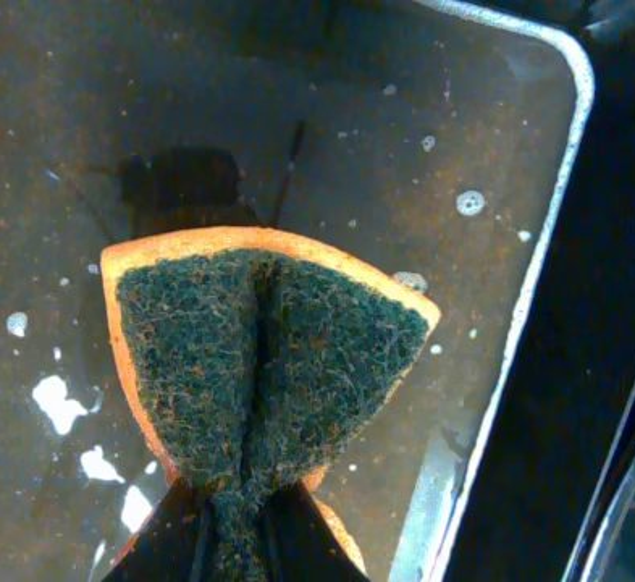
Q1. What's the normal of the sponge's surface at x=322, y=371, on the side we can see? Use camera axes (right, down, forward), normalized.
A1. x=0.22, y=-0.31, z=-0.92

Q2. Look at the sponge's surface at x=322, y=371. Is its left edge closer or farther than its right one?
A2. closer

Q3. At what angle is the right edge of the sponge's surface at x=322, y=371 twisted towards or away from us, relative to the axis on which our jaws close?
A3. away from us by 4°

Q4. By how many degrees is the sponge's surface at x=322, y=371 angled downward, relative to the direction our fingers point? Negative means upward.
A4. -44

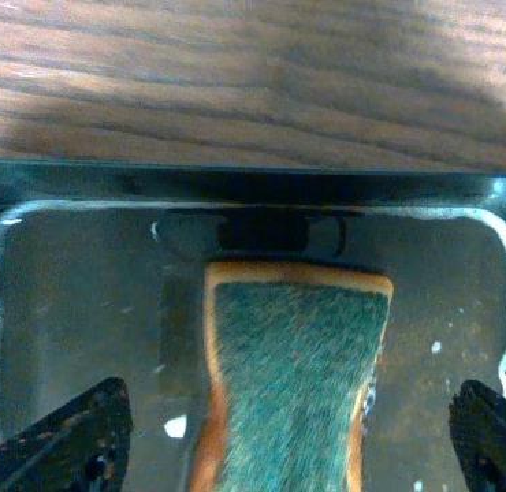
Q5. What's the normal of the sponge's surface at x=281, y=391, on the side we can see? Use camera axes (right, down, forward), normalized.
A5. x=-0.02, y=0.04, z=-1.00

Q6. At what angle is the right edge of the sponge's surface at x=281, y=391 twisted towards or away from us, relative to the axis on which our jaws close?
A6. away from us by 4°

